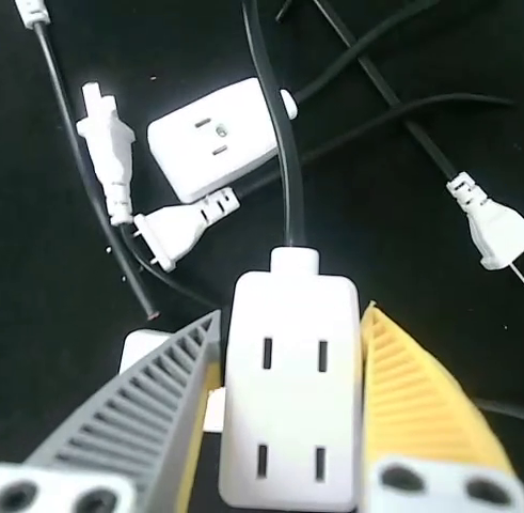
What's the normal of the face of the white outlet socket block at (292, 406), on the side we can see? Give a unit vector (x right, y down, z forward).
(-0.05, -0.33, -0.94)
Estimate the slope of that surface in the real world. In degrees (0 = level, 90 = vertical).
15 degrees
